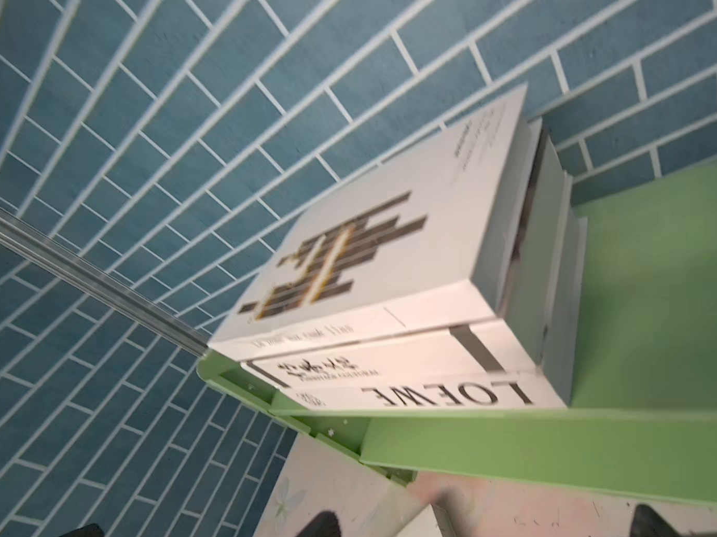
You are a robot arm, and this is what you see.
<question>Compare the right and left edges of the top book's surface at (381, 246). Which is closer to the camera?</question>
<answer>the right edge</answer>
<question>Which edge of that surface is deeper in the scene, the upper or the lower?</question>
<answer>the upper edge</answer>
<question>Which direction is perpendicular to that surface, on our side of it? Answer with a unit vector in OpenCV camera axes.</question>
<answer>[-0.68, -0.63, -0.38]</answer>
